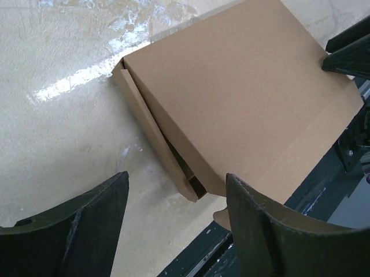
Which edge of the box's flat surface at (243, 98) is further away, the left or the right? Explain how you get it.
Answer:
Normal (right, down, forward): [0.27, -0.28, -0.92]
Result: Right
